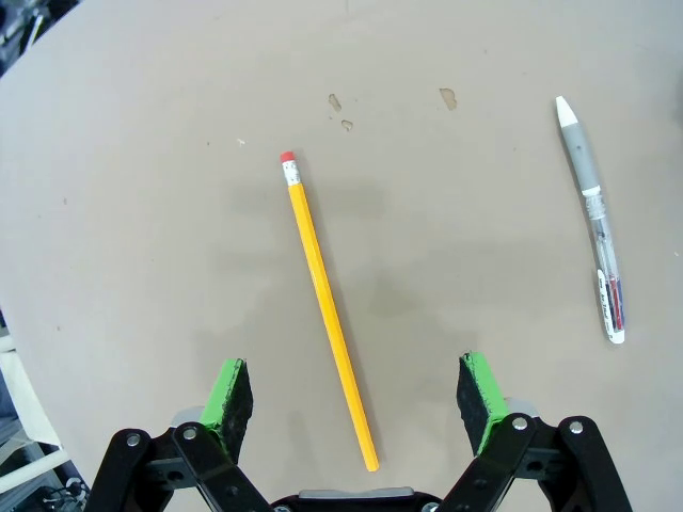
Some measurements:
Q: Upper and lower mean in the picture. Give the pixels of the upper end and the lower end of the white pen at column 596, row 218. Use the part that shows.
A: column 560, row 96 and column 615, row 343
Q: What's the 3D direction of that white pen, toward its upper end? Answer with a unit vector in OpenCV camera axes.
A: x=-0.32, y=-0.94, z=-0.10
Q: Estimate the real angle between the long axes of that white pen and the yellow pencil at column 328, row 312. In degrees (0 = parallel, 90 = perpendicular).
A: 4°.
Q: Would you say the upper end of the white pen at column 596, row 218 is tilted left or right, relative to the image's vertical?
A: Left.
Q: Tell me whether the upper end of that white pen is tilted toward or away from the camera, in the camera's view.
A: Toward.
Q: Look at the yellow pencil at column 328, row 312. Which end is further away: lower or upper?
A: Lower.
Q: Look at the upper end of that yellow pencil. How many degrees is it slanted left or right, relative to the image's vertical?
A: Left by 15°.
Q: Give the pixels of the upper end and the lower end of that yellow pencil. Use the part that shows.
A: column 286, row 152 and column 374, row 471
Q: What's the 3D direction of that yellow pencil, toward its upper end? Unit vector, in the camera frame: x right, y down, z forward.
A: x=-0.25, y=-0.96, z=-0.09
